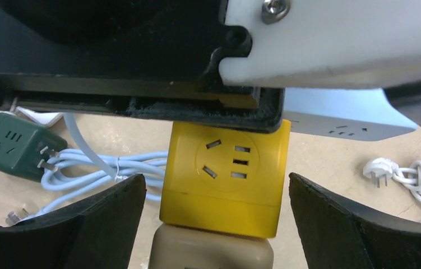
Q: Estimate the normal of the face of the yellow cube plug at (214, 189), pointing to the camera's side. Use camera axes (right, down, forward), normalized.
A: [-0.06, -0.10, -0.99]
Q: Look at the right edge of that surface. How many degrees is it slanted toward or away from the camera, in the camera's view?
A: 3° toward
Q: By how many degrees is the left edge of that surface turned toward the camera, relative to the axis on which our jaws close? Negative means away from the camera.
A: -2
